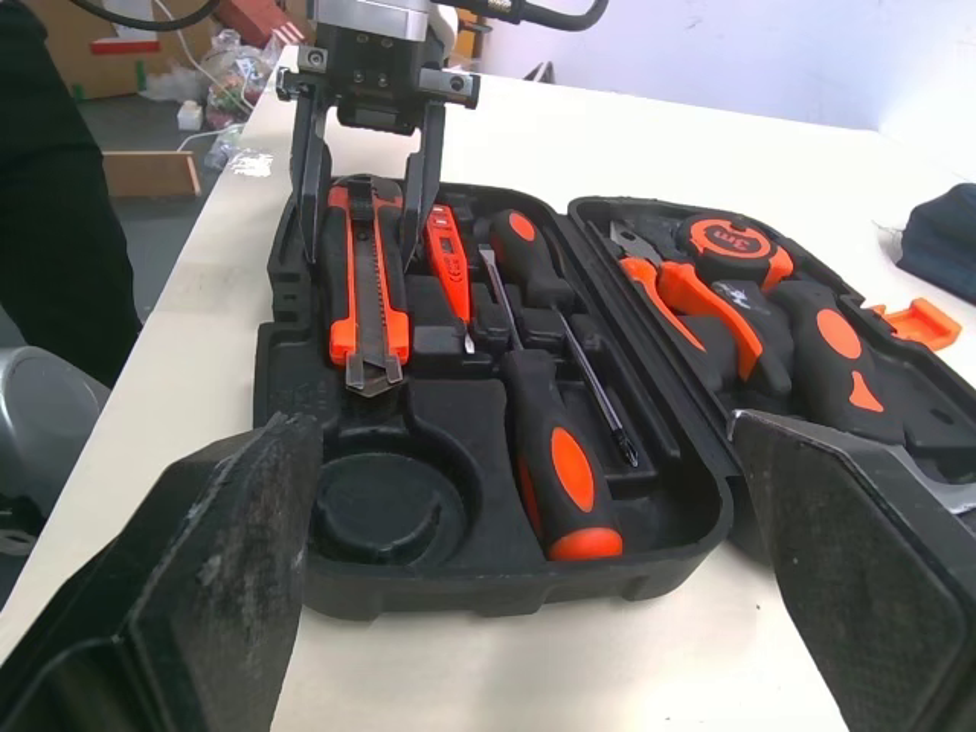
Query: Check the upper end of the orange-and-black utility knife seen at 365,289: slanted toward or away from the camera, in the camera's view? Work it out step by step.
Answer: Ends: upper 359,179; lower 370,396
Axis, lower to upper (right, down, forward): (-0.17, -0.71, 0.69)
Result: away from the camera
